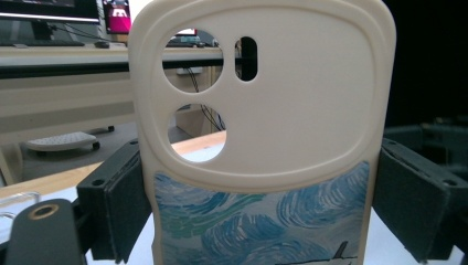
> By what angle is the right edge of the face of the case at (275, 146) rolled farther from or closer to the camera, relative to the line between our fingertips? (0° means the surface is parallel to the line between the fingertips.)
Farther from the camera by 2°
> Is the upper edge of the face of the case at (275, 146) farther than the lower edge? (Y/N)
N
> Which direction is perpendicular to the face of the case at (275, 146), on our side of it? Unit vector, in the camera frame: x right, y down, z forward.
(0.04, 0.21, -0.98)
